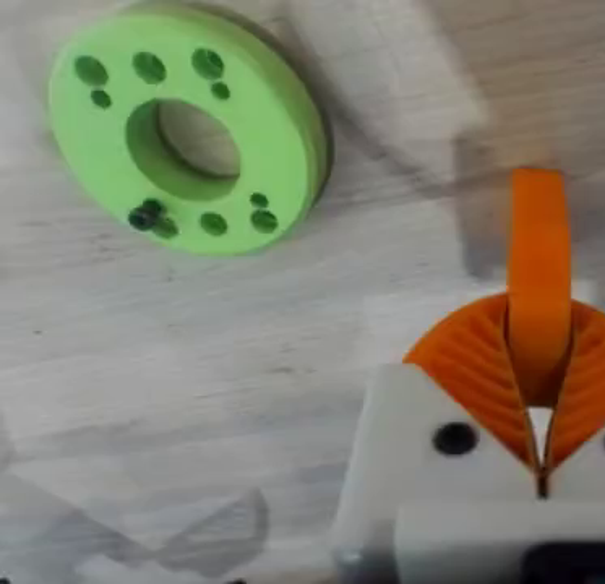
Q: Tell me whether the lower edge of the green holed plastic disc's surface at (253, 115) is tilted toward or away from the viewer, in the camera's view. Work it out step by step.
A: Normal (right, down, forward): (-0.28, 0.58, -0.77)
Result: away
